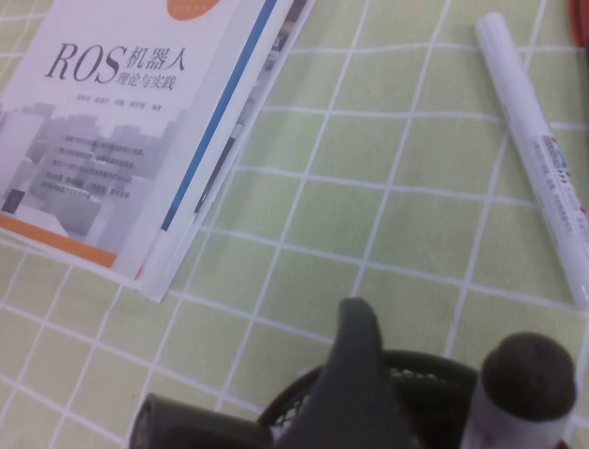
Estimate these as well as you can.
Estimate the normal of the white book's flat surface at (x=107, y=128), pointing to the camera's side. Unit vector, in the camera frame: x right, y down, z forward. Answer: [-0.43, -0.38, -0.82]
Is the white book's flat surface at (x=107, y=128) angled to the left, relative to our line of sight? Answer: yes
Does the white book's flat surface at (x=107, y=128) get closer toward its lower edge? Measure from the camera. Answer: yes
